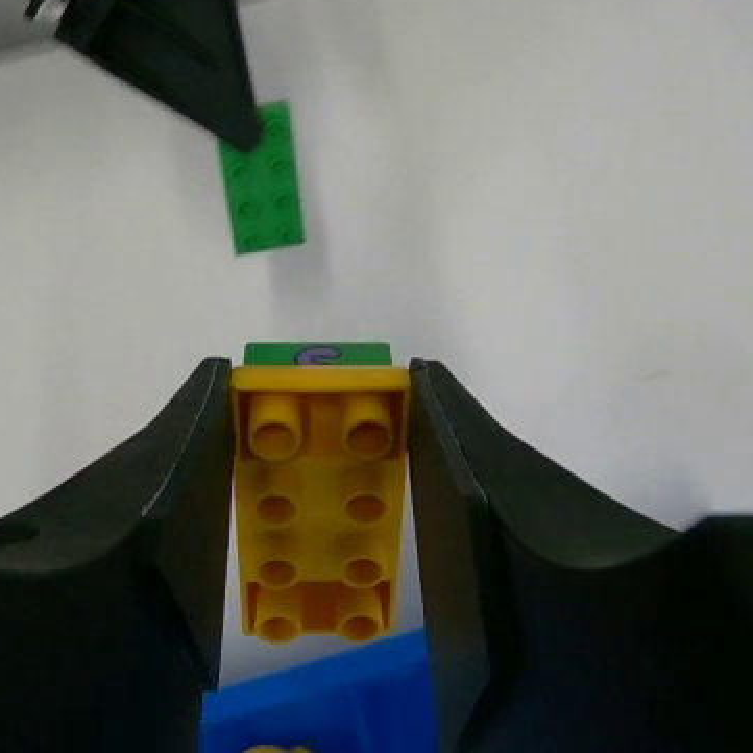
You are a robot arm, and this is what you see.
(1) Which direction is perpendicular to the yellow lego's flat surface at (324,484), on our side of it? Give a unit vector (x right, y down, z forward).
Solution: x=0.11, y=0.49, z=-0.87
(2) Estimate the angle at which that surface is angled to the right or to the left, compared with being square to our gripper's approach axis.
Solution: to the right by 4 degrees
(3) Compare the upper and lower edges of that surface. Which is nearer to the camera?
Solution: the upper edge
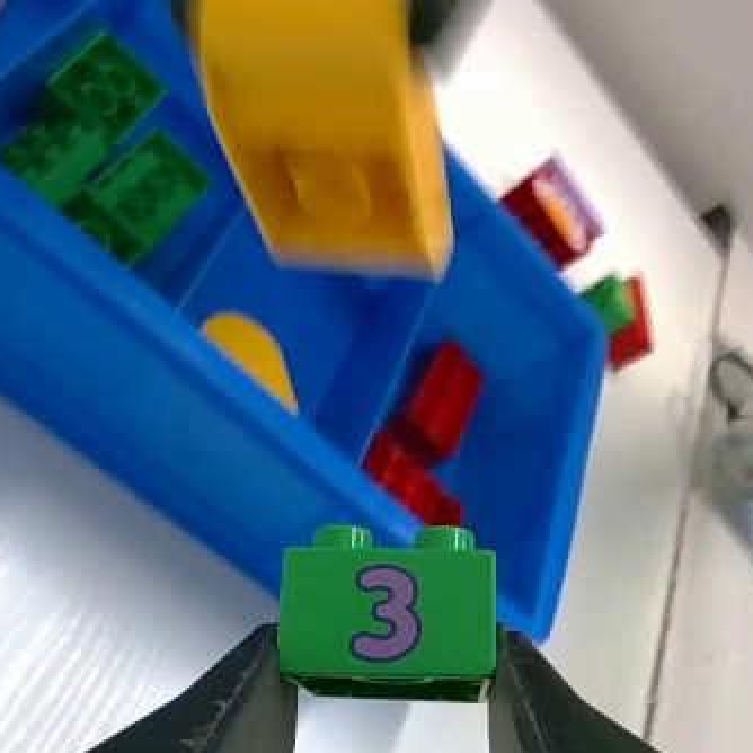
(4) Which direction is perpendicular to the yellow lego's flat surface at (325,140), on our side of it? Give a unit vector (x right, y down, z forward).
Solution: x=-0.28, y=0.49, z=-0.83
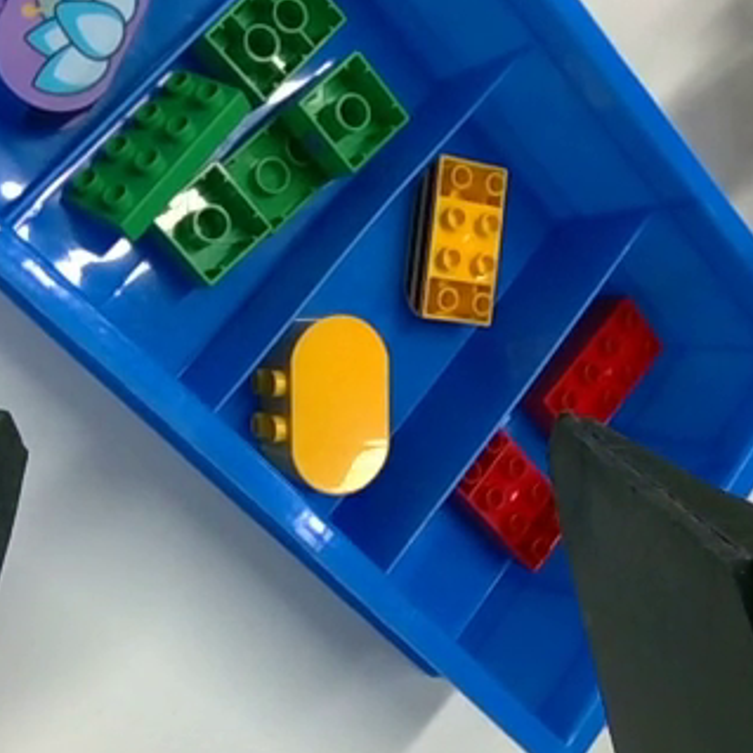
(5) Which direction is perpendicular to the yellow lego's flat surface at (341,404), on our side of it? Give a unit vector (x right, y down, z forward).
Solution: x=0.48, y=0.01, z=-0.88
